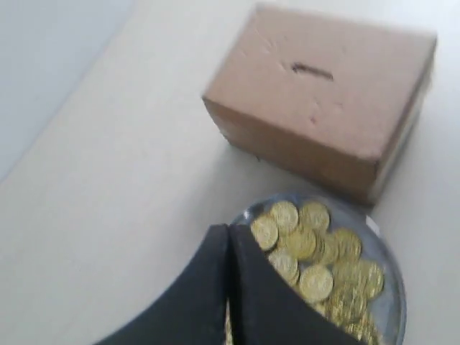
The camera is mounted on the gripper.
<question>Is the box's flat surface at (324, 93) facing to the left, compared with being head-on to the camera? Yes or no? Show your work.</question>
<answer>Normal (right, down, forward): (-0.35, -0.39, -0.85)
Result: Yes</answer>
